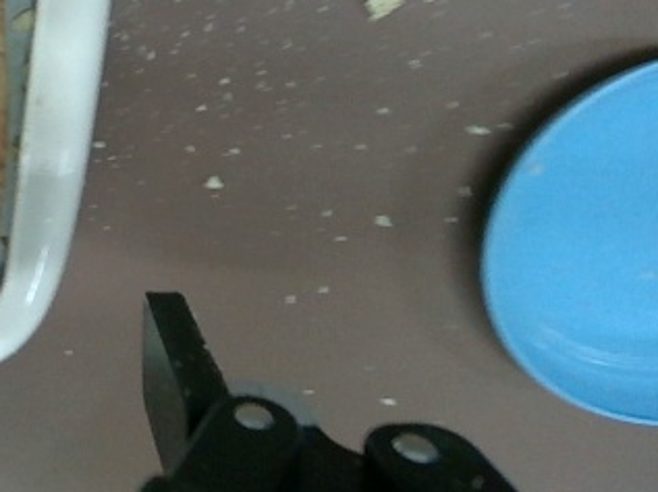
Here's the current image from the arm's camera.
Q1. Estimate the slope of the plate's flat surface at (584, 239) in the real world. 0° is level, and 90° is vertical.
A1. 2°

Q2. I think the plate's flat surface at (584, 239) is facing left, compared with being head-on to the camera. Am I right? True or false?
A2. False

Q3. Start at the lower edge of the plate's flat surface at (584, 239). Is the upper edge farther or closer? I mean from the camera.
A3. Closer

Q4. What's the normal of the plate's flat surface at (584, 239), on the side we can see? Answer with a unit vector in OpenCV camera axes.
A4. (0.32, 0.49, -0.81)

